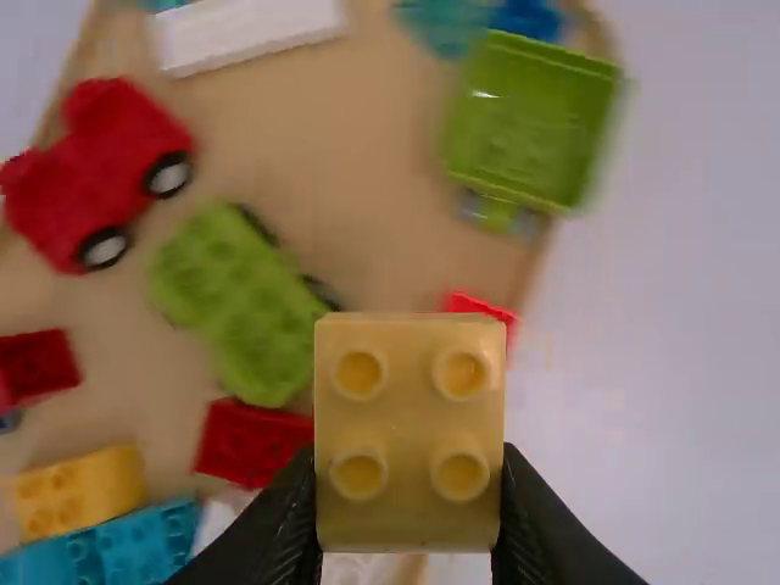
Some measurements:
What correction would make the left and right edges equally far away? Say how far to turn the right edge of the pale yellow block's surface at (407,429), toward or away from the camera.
turn it 1 degree away from the camera

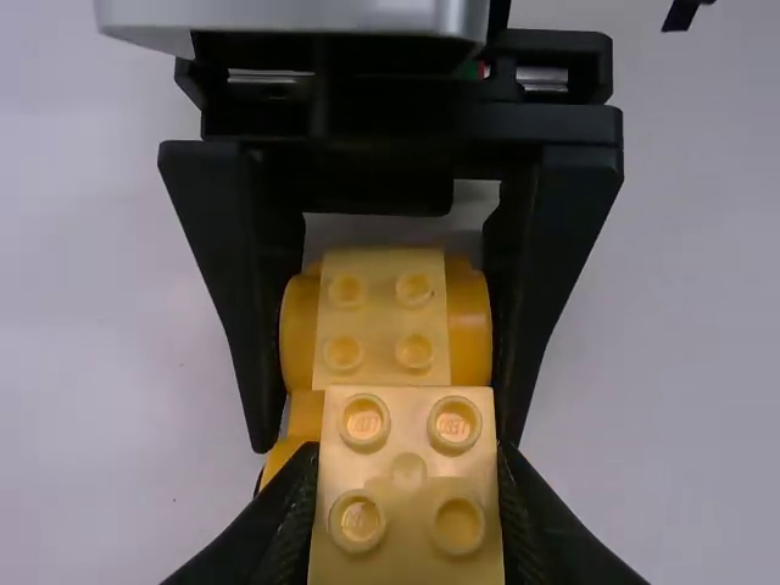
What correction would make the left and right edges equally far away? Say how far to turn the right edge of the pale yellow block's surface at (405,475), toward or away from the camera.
turn it 2 degrees away from the camera

